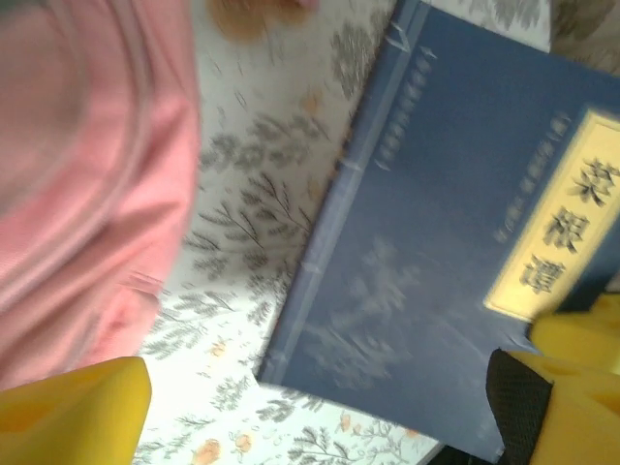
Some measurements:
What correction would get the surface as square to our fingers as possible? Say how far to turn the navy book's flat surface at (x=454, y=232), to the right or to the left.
Turn it 3° to the right.

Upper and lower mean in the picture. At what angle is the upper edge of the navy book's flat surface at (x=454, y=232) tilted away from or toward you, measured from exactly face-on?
17° toward me.

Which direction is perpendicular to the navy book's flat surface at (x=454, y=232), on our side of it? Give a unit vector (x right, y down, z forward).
(-0.07, 0.27, -0.96)

